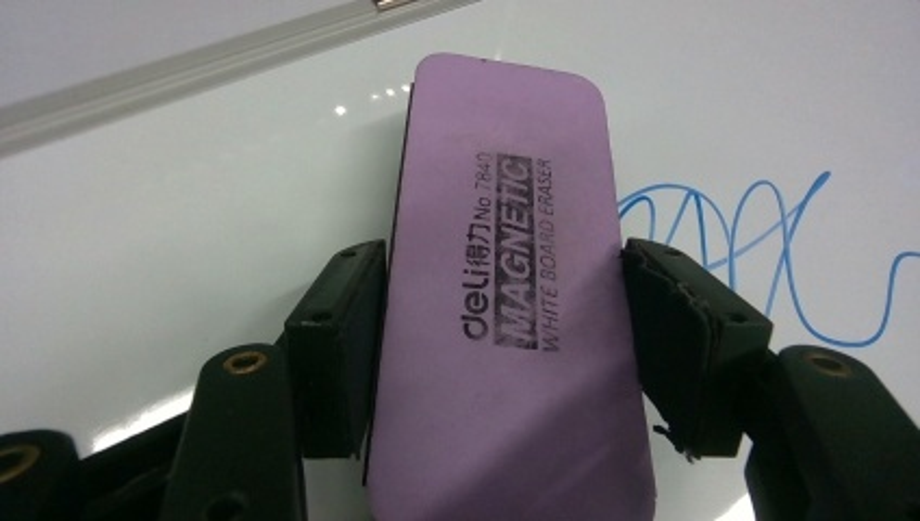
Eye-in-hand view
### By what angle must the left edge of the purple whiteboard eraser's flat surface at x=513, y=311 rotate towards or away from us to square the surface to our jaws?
Turn it away from us by 7 degrees.

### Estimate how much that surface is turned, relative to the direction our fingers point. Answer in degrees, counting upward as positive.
41

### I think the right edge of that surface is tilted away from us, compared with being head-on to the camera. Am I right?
Yes.

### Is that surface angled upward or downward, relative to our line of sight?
Up.

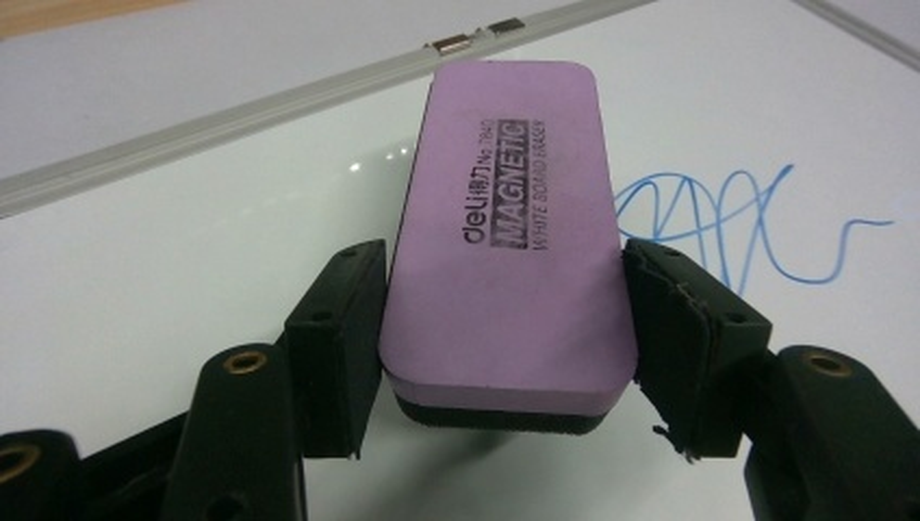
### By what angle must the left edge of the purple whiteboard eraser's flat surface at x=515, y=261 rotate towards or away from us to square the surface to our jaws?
0 degrees.

